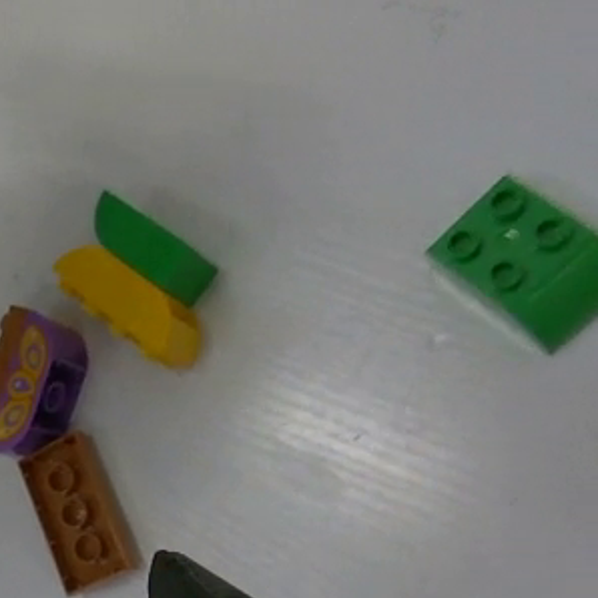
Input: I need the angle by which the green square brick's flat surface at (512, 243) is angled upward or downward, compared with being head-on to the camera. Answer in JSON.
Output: {"direction": "up", "degrees": 15}
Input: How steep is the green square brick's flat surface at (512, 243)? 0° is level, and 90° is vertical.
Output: 4°
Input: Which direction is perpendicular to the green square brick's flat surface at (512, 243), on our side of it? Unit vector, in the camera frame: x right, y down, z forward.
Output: [-0.26, -0.20, -0.94]
